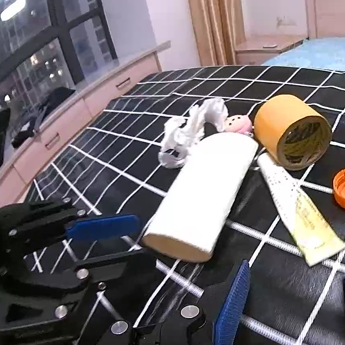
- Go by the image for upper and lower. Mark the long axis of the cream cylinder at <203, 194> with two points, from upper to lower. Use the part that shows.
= <239, 130> and <171, 261>
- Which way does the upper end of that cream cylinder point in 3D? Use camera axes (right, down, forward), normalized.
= x=0.48, y=-0.72, z=0.50
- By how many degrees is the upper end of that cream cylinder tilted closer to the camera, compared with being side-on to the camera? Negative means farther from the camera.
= -32
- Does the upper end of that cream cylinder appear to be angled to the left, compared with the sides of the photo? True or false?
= False
